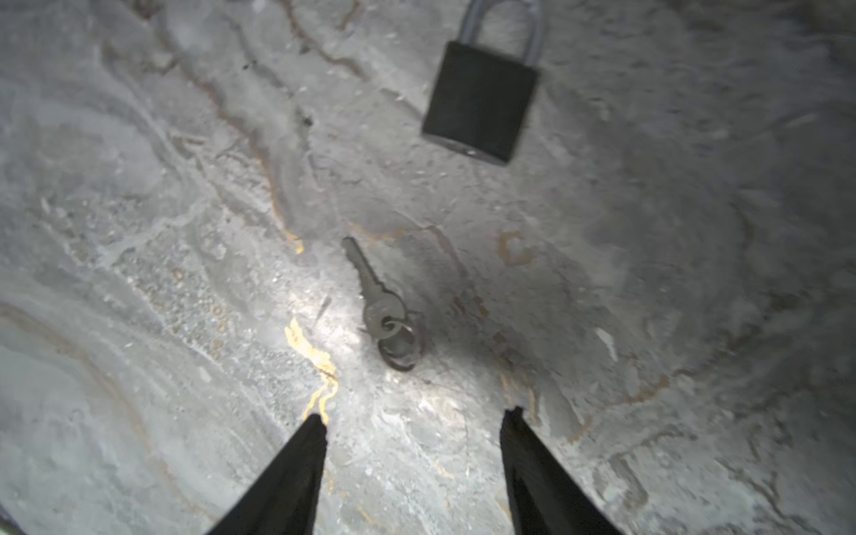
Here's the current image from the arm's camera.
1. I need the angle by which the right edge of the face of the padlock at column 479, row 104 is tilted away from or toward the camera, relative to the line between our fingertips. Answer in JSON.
{"direction": "toward", "degrees": 4}
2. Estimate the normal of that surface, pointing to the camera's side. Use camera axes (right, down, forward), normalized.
[-0.01, 0.17, -0.99]
